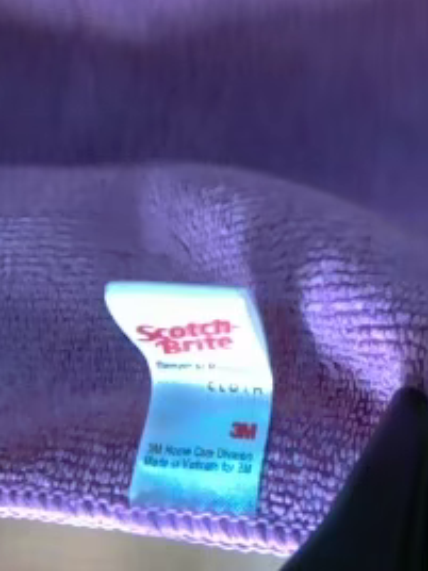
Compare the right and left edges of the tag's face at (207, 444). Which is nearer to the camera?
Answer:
right
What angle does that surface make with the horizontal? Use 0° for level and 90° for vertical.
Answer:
52 deg
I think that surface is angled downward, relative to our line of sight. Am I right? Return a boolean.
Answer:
false
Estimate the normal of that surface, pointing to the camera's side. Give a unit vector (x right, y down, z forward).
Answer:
x=-0.55, y=-0.37, z=-0.75
